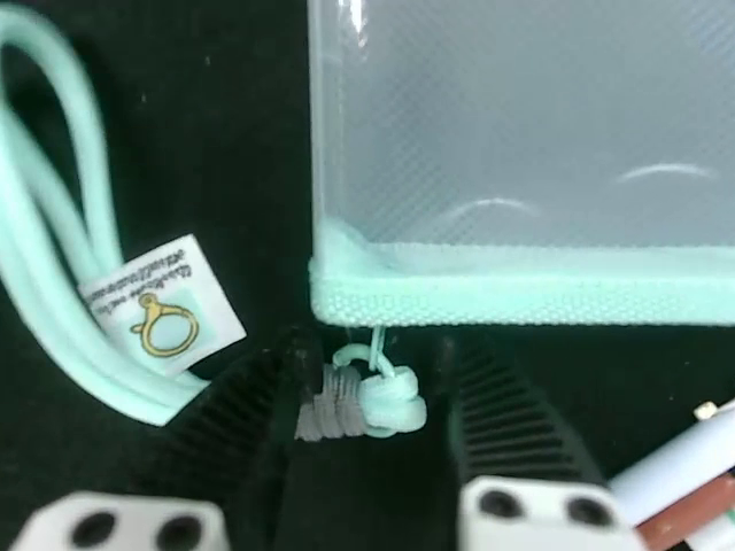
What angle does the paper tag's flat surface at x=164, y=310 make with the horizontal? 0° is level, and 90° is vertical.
3°
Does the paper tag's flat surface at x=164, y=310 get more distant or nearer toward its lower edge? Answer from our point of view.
more distant
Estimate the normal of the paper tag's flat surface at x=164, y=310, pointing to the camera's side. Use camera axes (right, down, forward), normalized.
[0.05, 0.29, -0.96]
